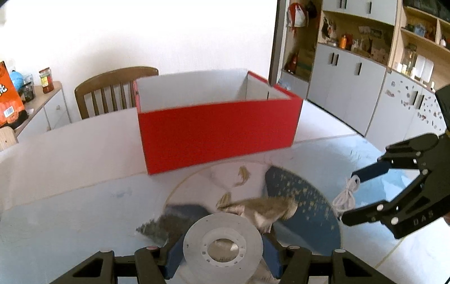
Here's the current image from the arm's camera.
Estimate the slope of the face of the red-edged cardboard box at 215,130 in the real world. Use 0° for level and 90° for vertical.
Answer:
87°
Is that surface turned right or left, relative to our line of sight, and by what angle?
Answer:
24° right
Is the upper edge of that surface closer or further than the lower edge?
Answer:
closer
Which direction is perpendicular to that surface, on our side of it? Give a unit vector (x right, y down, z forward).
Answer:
x=0.39, y=0.54, z=-0.75
